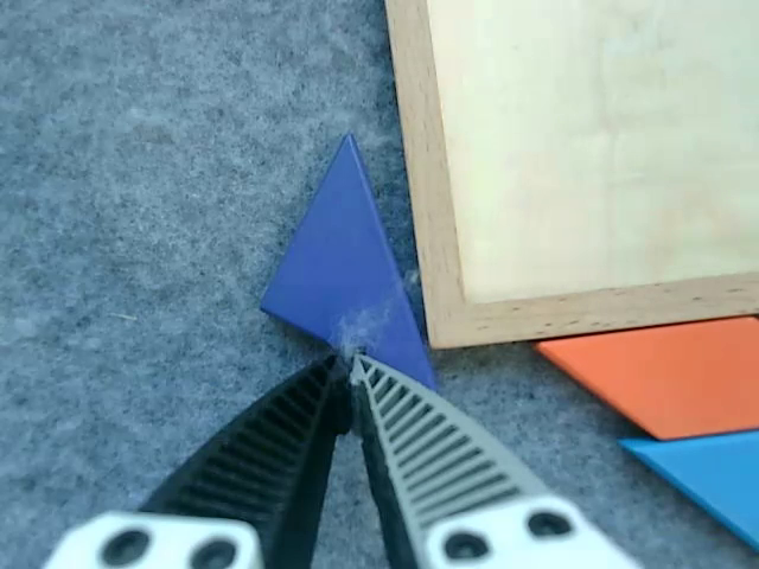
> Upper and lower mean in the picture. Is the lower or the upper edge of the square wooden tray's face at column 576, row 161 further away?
Upper.
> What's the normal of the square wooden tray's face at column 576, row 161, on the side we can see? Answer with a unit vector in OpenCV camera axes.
(-0.04, -0.10, -0.99)
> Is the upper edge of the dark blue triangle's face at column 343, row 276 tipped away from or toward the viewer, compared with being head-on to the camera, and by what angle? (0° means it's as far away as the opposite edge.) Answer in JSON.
{"direction": "away", "degrees": 6}
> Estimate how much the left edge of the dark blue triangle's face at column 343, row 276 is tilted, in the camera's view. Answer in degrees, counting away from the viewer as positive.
7
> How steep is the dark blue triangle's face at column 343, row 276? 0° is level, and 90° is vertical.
2 deg.
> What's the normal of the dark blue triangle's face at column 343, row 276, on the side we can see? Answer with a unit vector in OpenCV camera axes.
(-0.05, -0.08, -1.00)
